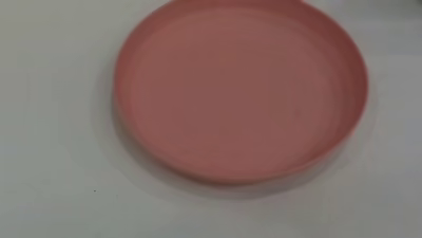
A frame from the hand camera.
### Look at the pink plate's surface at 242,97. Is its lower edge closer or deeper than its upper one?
Closer.

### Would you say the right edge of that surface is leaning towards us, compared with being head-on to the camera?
No.

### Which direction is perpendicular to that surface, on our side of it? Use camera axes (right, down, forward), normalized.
[0.09, -0.62, -0.78]

